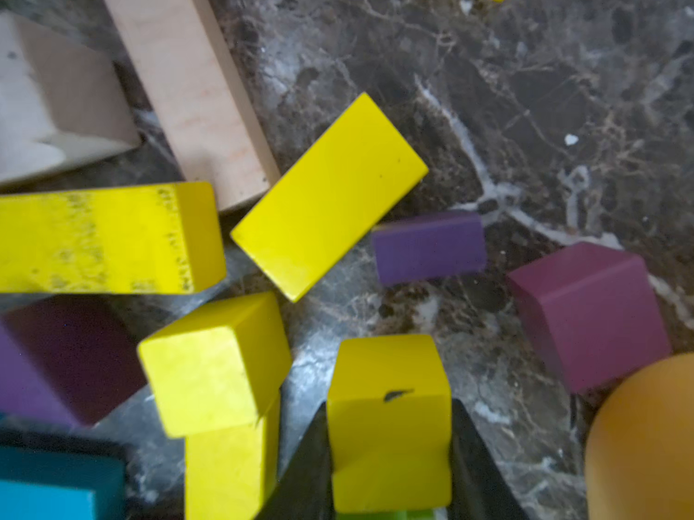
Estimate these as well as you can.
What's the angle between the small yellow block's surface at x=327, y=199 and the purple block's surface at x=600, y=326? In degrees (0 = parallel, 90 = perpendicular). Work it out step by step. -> Normal (right, down, forward): (-0.16, 0.20, -0.97)
Other normal: (-0.18, 0.17, -0.97)
Result: 2 degrees
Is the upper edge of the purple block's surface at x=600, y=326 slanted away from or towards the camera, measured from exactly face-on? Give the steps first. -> Normal (right, down, forward): (-0.18, 0.17, -0.97)
Result: towards
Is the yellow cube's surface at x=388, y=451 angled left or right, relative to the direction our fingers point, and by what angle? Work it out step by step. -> Normal (right, down, forward): (-0.11, 0.18, -0.98)
Fingers: (0.13, -0.50, 0.86)
Result: 2 degrees right
